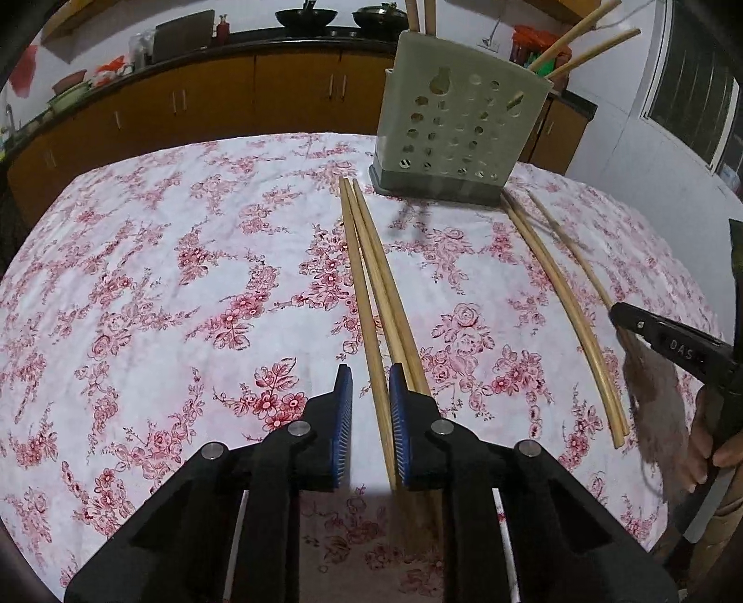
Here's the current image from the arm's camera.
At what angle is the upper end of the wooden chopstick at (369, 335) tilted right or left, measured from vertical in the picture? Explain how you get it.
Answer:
Ends: upper (341, 179); lower (398, 489)
Result: left by 10 degrees
